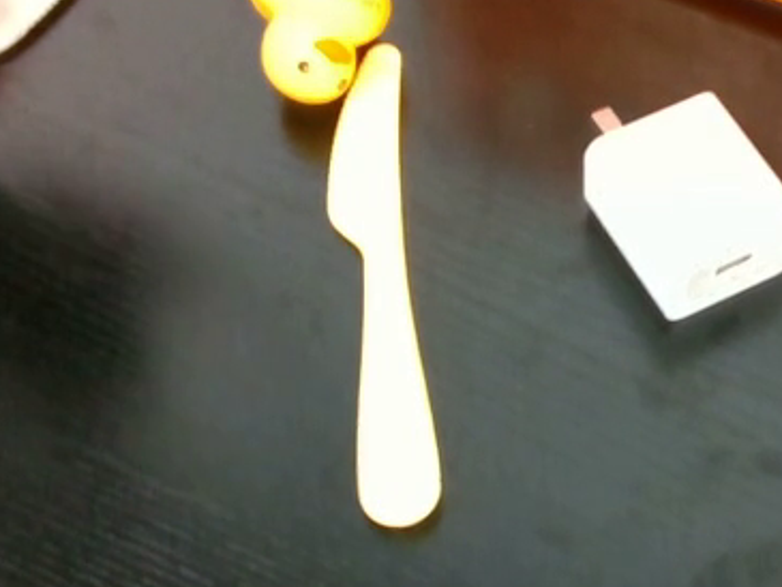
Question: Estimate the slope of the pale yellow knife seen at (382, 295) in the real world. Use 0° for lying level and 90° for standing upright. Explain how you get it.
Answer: Ends: lower (407, 527); upper (354, 44)
Axis, upper to lower (right, down, forward): x=0.08, y=0.80, z=-0.60
Up: x=-0.12, y=-0.58, z=-0.81
Result: 1 degree

